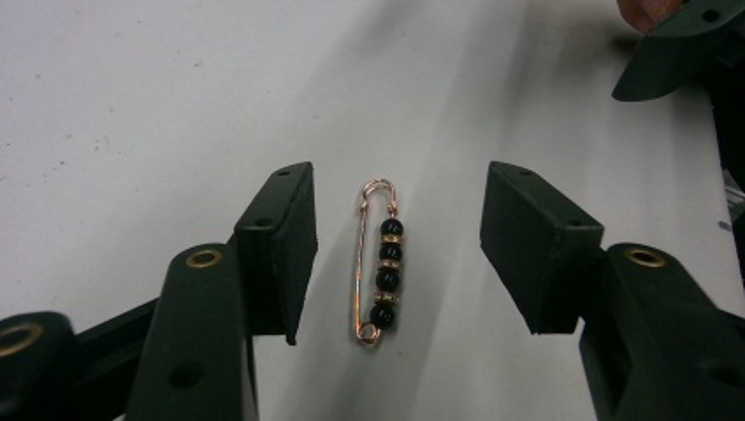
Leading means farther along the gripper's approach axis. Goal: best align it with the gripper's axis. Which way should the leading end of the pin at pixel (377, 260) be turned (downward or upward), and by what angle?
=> turn it downward by 39°
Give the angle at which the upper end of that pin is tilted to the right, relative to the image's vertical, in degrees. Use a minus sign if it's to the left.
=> 3
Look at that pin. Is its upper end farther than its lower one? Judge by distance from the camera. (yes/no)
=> yes
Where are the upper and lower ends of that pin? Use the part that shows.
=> (382, 179) and (373, 345)
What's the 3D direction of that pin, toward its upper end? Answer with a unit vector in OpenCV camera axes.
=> [0.05, -0.83, 0.55]
